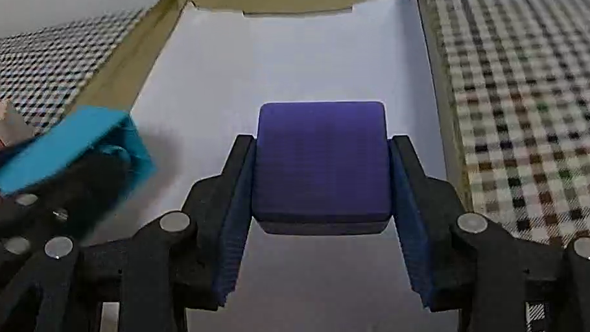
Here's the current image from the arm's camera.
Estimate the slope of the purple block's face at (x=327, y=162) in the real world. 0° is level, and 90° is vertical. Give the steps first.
Normal (right, down, forward): [-0.15, -0.27, -0.95]
Up: [-0.20, -0.60, -0.77]
Result: 22°.
